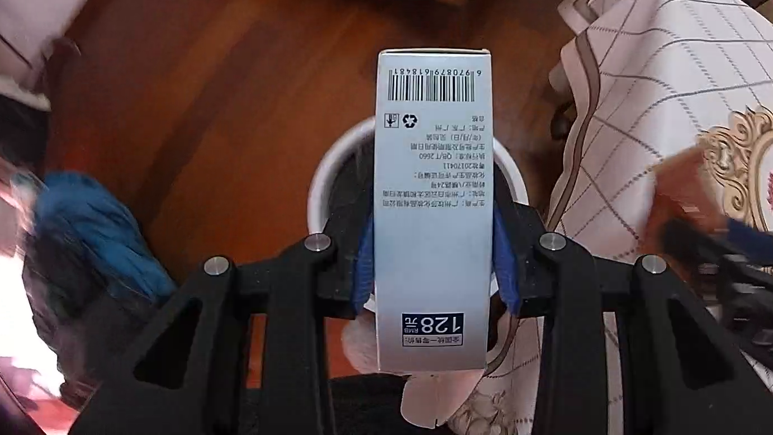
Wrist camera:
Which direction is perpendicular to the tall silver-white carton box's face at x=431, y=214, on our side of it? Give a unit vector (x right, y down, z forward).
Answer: (-0.10, 0.15, -0.98)
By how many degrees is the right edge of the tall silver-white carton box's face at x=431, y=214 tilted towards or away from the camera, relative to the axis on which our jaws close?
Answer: 1 degree away from the camera
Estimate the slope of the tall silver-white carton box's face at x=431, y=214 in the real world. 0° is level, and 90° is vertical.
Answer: 14 degrees
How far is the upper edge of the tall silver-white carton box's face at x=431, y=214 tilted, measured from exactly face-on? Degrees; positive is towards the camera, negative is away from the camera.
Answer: 8
